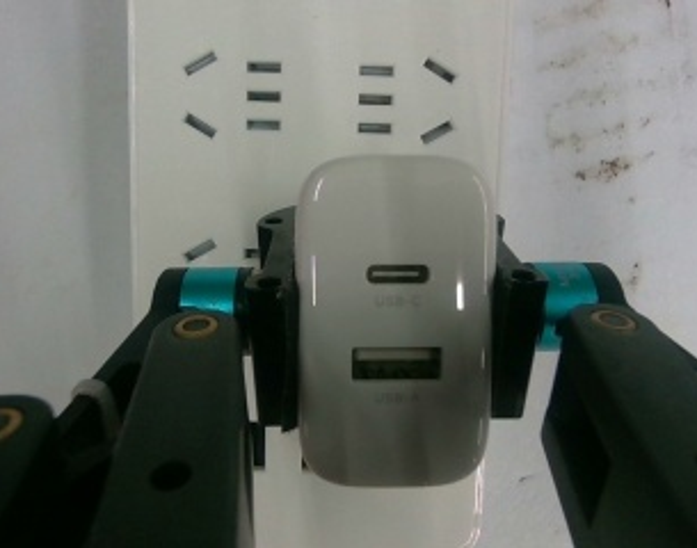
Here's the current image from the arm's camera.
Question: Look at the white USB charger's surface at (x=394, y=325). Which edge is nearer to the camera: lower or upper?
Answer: upper

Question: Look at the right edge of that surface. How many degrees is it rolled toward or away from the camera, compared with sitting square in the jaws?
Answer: toward by 1°

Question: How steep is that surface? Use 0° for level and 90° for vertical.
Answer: 1°

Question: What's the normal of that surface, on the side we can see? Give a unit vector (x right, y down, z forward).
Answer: x=0.02, y=0.11, z=-0.99

